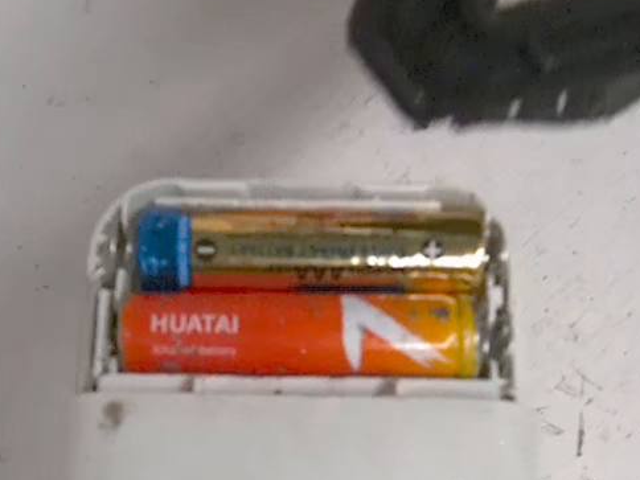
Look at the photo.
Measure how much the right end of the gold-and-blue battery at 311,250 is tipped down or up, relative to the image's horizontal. down by 1 degree
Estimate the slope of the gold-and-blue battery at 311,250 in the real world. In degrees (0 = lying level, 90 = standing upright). 3 degrees
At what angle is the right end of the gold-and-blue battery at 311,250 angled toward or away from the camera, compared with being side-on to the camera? 0 degrees
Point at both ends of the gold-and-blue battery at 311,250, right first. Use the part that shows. 491,252 and 132,248
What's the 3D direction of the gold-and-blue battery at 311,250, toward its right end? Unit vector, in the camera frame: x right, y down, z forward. [1.00, 0.01, 0.01]
